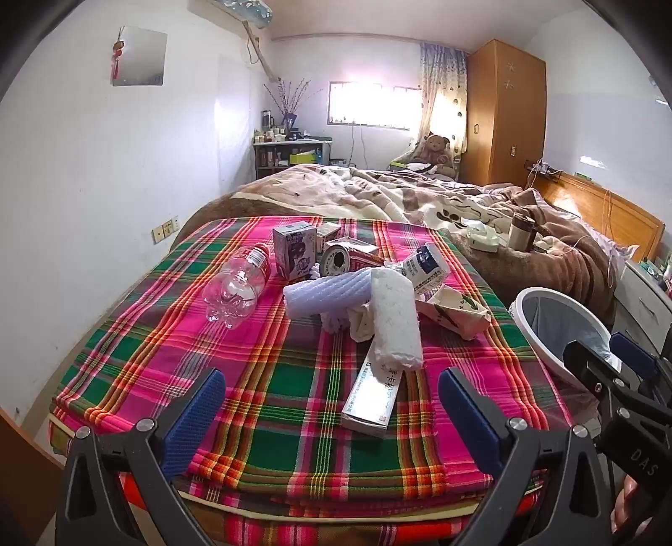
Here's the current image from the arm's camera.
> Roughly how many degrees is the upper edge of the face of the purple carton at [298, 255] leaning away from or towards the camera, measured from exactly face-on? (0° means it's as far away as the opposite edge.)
24° towards the camera.
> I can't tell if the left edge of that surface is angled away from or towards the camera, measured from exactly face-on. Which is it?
Towards the camera.
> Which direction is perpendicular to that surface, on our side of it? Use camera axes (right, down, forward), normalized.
x=0.57, y=0.41, z=-0.71
